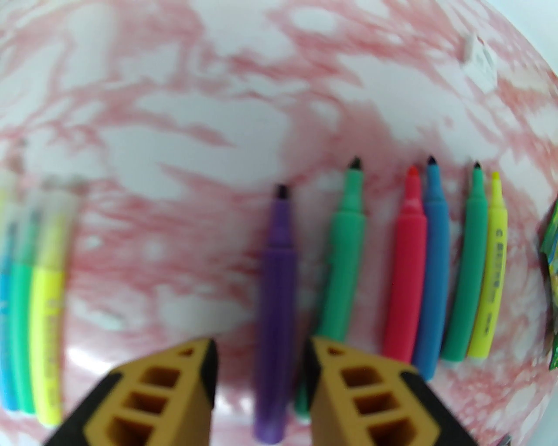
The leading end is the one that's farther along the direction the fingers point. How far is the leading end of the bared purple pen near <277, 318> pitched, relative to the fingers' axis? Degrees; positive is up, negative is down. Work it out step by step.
Ends: upper <284, 185>; lower <267, 444>
Axis, lower to upper (right, down, forward): (0.04, -0.99, 0.10)
Fingers: (-0.05, -0.50, 0.87)
Result: 55
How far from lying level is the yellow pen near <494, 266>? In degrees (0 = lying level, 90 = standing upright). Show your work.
Ends: lower <476, 359>; upper <496, 172>
Axis, upper to lower (right, down, forward): (-0.17, 0.98, -0.14)
Up: (0.18, -0.08, -0.98)
Result: 1 degree
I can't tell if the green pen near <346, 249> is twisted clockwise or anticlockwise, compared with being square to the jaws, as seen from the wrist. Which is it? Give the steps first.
Ends: upper <356, 157>; lower <330, 340>
Axis, lower to upper (right, down, forward): (0.16, -0.97, 0.18)
Fingers: (-0.05, -0.50, 0.87)
Result: clockwise
